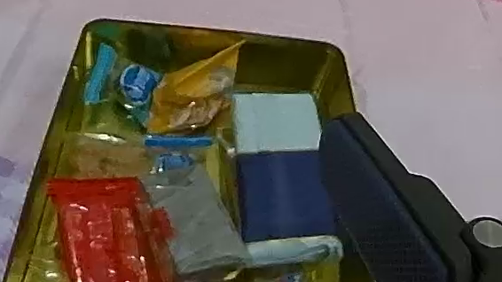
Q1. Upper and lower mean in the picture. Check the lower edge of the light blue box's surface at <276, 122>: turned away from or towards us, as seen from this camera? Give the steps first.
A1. Normal (right, down, forward): [0.16, -0.60, -0.78]
Result: Towards.

